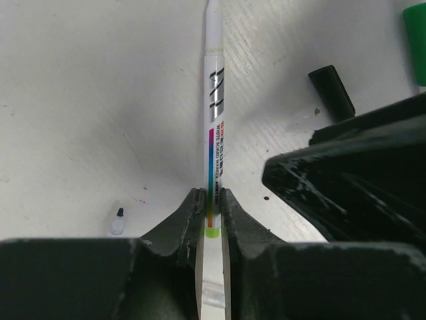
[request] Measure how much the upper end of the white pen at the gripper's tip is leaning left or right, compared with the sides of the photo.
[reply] 1° right
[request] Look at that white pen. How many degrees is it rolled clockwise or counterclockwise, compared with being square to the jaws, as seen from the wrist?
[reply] 1° clockwise
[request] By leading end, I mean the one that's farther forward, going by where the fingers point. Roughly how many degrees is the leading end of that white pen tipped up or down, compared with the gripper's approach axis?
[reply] 57° up
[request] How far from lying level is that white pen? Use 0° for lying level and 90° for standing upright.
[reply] 5°
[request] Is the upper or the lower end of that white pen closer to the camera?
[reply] upper
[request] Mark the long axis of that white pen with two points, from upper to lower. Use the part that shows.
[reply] (x=215, y=0) and (x=213, y=237)
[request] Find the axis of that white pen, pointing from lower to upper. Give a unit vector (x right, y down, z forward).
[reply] (0.01, -0.96, -0.28)
